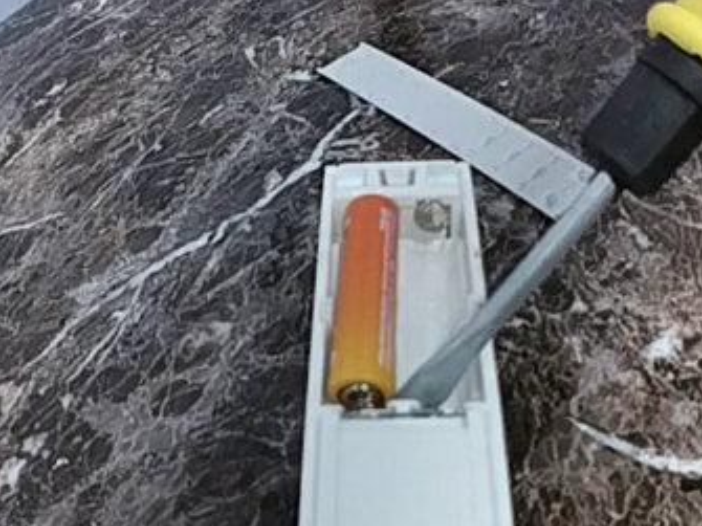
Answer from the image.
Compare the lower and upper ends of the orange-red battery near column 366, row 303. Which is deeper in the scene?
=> upper
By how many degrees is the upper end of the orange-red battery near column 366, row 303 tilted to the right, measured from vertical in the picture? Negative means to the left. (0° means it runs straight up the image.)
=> 4
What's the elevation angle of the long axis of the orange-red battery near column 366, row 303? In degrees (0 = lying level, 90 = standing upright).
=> 3°
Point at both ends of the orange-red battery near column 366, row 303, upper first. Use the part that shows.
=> column 375, row 195 and column 358, row 410
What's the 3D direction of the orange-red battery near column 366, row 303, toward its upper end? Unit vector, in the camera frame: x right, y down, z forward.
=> (0.07, -0.72, 0.69)
